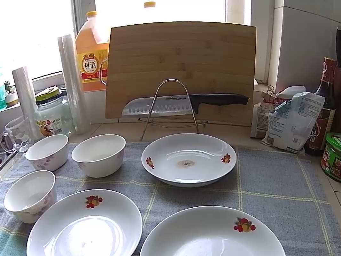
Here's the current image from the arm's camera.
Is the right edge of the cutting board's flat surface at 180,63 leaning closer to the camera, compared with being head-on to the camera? Yes
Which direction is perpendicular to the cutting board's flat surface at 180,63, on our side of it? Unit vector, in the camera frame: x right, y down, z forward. x=-0.19, y=0.04, z=-0.98
